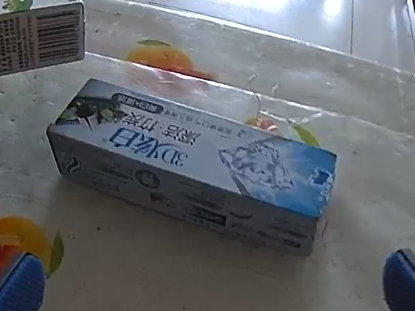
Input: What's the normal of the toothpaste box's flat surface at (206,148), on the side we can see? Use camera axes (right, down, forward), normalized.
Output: x=0.09, y=-0.64, z=-0.76
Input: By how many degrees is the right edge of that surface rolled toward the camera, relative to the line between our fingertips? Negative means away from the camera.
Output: -6
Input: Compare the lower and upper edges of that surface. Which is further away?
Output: Upper.
